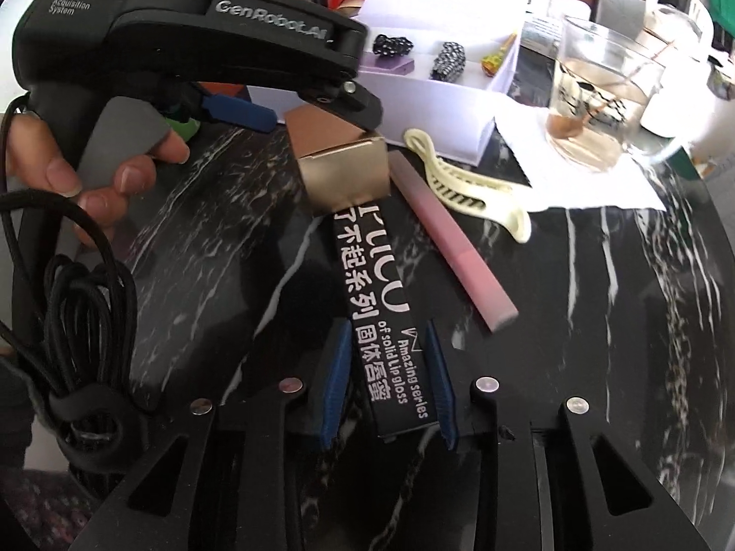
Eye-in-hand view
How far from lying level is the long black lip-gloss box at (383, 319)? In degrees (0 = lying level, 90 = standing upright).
3 degrees

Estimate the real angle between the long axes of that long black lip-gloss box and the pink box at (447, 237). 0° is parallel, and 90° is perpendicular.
12 degrees

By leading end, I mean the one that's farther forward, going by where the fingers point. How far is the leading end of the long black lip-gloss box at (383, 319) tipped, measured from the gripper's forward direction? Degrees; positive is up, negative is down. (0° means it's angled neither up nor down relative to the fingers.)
42

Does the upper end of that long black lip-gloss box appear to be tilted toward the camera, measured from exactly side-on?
No

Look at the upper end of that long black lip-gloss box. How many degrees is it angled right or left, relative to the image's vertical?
Left by 13 degrees

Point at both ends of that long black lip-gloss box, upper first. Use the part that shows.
(358, 205) and (410, 431)

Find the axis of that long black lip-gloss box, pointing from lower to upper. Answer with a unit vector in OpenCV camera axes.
x=-0.18, y=-0.86, z=0.47

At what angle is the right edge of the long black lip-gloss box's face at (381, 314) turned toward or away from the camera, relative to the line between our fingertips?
Toward by 5 degrees

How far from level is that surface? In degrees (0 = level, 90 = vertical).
4 degrees

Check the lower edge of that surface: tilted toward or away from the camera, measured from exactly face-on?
Toward

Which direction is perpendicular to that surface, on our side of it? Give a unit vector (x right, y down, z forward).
x=-0.14, y=-0.45, z=-0.88

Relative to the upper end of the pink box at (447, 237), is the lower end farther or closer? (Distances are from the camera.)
Closer

